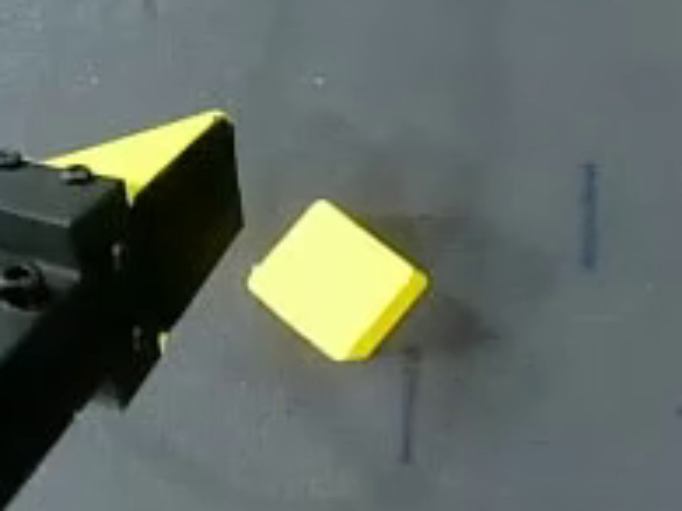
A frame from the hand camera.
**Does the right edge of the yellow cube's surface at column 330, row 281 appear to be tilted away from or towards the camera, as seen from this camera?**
Towards

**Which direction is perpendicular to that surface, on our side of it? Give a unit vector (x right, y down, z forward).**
(-0.26, -0.11, -0.96)

